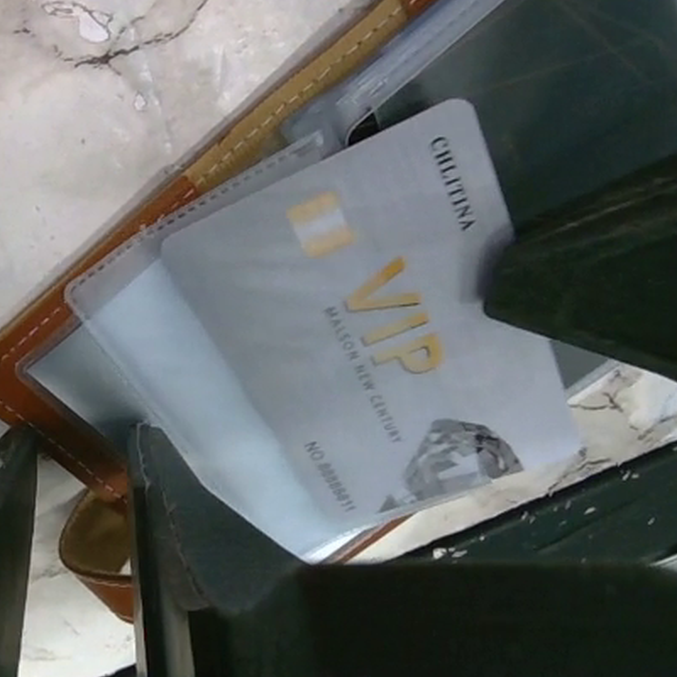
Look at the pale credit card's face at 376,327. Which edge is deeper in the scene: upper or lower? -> The lower edge.
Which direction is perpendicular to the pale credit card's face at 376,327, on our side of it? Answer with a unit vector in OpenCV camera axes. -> (0.14, 0.57, -0.81)
